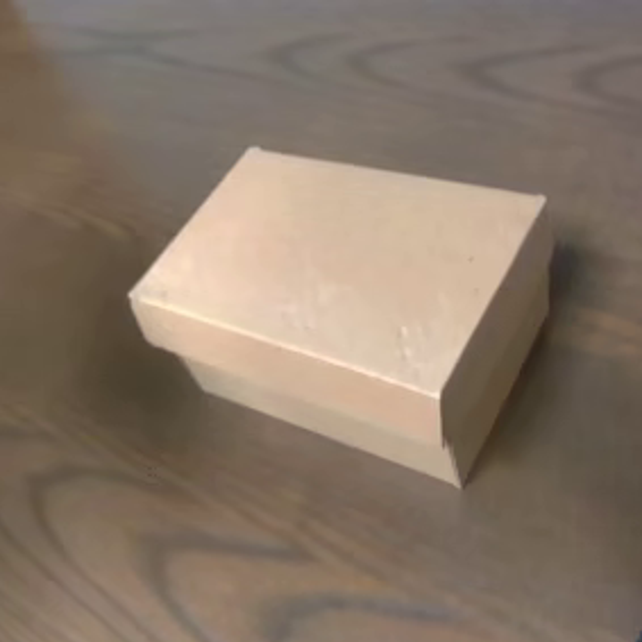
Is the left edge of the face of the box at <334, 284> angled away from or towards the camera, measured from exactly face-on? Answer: Away from the camera.
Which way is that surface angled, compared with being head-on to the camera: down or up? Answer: Up.
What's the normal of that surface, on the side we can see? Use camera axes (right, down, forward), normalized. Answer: x=-0.23, y=-0.63, z=-0.74
